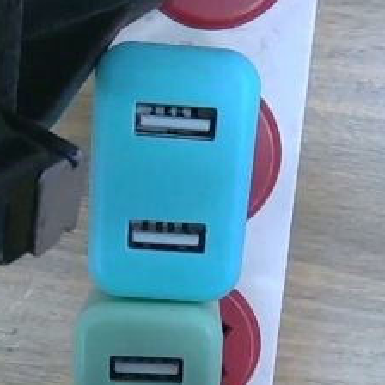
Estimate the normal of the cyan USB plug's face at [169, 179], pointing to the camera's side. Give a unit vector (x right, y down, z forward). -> [0.07, 0.06, -1.00]
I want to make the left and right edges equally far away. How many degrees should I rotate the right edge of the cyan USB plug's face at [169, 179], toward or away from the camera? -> turn it 2 degrees toward the camera
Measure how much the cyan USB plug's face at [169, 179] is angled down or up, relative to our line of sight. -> 2 degrees down
